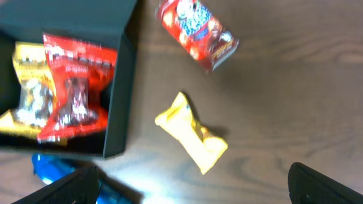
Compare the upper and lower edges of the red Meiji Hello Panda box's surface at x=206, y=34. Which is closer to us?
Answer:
the lower edge
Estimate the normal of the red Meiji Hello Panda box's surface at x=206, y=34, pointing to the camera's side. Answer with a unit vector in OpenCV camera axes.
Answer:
[-0.09, -0.10, -0.99]
